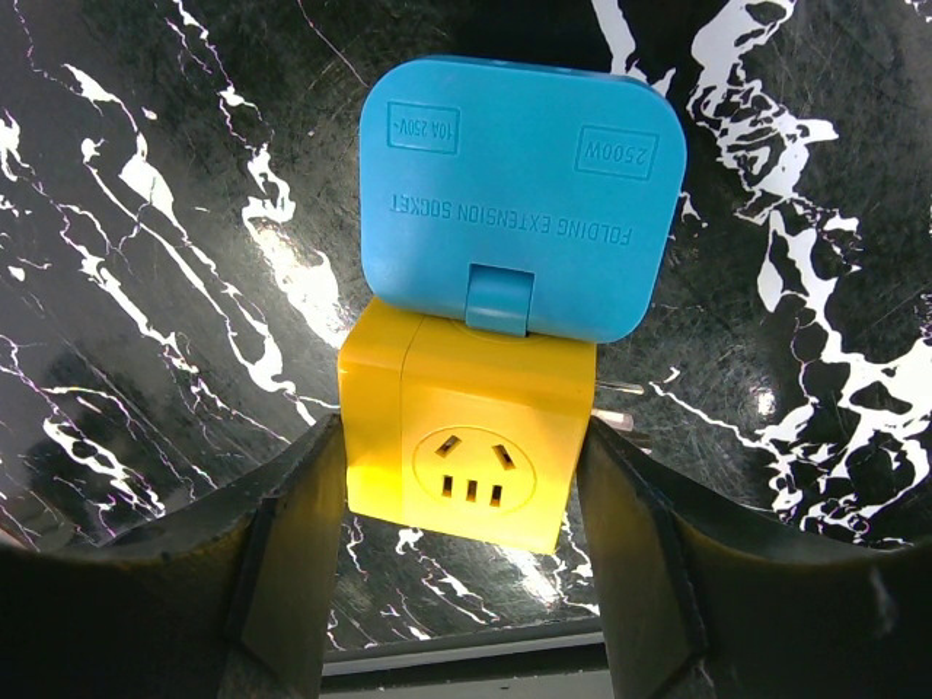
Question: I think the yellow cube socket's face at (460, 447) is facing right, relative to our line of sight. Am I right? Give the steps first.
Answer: Normal (right, down, forward): x=-0.19, y=0.53, z=-0.83
Result: No

